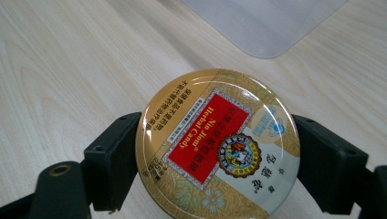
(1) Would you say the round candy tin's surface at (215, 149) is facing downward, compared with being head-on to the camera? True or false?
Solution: false
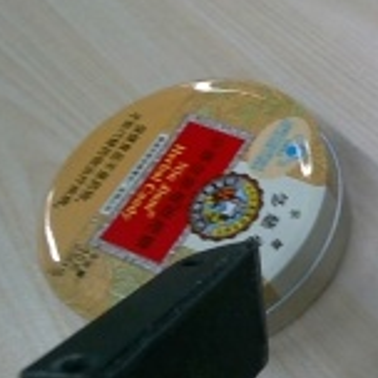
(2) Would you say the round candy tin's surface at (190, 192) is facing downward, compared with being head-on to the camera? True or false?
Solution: false
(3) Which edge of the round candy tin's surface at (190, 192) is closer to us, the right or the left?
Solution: the right edge
